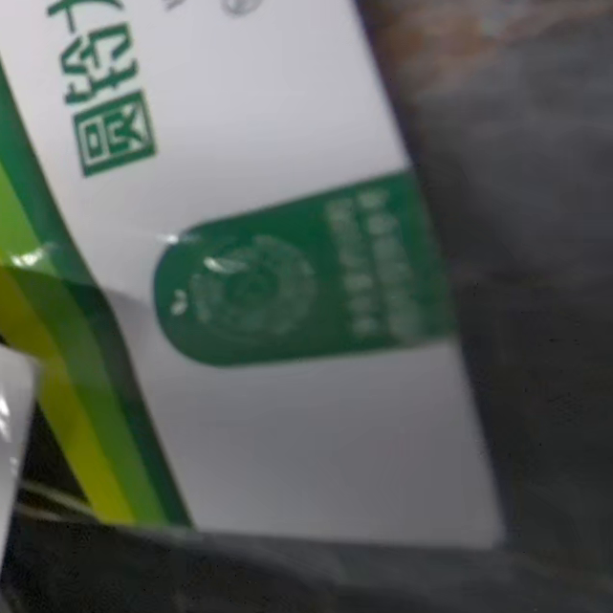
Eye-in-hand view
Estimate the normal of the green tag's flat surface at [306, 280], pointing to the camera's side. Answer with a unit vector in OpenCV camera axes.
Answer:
(-0.21, 0.02, -0.98)
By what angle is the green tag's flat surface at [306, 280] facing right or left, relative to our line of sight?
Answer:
12 deg left
